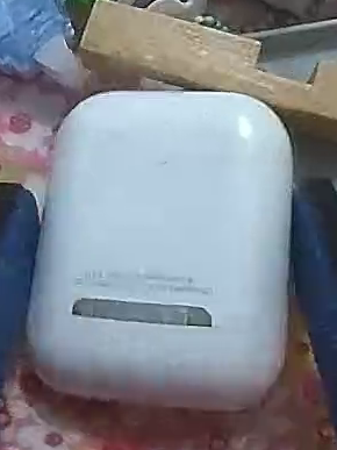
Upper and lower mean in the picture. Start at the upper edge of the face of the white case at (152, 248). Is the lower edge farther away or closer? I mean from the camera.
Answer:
Closer
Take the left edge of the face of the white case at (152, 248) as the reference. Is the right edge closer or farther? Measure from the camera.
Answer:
Closer
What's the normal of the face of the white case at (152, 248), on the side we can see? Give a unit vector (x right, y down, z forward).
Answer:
(-0.12, -0.21, -0.97)
